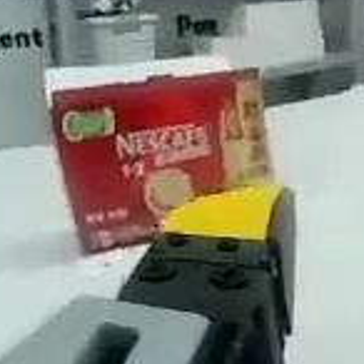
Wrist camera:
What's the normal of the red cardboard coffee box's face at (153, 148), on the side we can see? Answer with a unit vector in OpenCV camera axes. (0.34, 0.24, -0.91)
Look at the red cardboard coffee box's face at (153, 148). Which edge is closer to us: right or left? left
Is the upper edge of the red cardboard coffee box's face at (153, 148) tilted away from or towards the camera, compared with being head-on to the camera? towards
